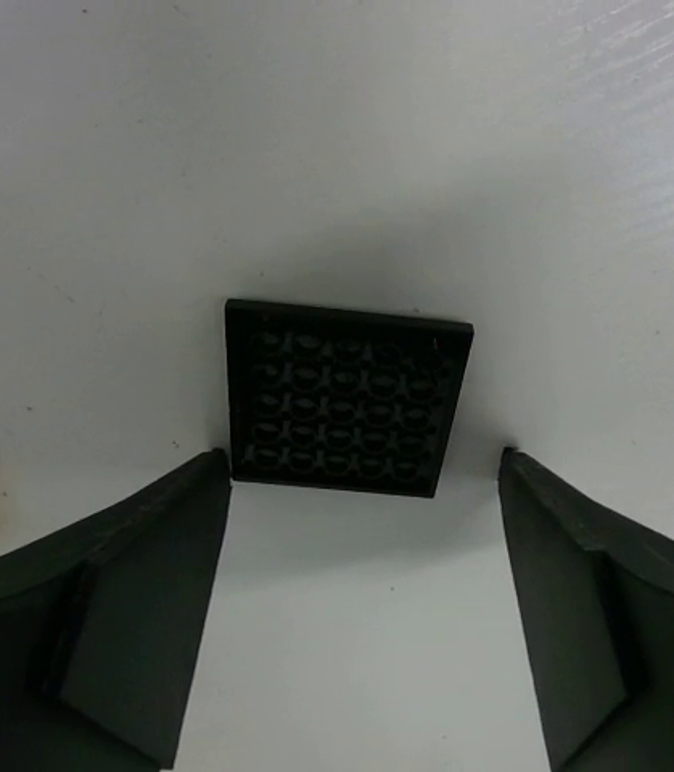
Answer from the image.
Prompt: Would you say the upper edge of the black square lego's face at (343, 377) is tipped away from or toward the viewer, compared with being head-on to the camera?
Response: toward the viewer

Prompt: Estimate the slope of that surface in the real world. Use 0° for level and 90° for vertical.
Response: 3 degrees

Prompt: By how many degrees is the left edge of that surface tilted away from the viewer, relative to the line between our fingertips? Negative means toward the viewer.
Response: 0

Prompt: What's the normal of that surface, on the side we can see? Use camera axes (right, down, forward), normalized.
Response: x=-0.07, y=0.58, z=-0.82

